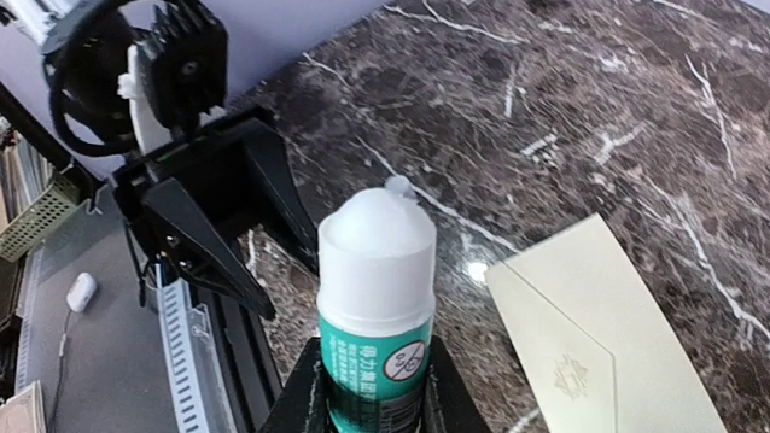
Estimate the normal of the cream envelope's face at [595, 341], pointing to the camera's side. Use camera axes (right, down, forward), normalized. (-0.35, -0.52, -0.78)
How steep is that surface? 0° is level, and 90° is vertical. 0 degrees
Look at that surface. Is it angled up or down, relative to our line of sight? Up
